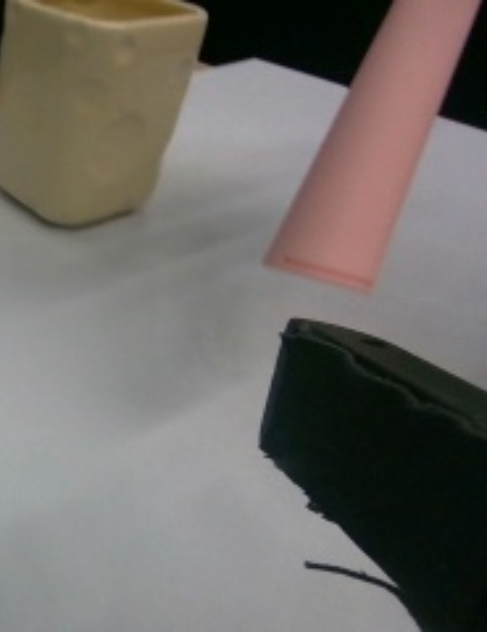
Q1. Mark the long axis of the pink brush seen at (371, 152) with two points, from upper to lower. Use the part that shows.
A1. (444, 1) and (314, 276)

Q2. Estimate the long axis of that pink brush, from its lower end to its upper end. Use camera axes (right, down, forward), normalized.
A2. [0.35, -0.82, 0.45]

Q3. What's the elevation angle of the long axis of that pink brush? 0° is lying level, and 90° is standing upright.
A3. 30°

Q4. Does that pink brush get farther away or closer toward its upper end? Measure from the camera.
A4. farther away

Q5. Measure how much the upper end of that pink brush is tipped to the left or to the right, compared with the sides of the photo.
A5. 25° to the right

